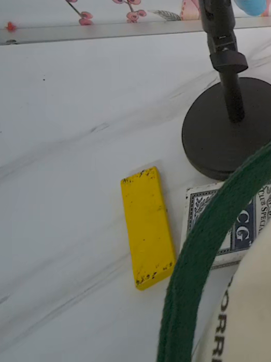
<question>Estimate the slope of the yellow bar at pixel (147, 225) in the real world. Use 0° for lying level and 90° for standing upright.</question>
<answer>1 degree</answer>
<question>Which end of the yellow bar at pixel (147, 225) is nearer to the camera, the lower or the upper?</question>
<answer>Lower</answer>
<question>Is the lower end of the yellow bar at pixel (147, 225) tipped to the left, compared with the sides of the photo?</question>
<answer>No</answer>
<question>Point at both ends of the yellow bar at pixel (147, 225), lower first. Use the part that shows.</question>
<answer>(157, 283) and (137, 171)</answer>
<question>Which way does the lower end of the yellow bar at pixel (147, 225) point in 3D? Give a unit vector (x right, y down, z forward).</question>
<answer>[0.22, 0.85, -0.47]</answer>
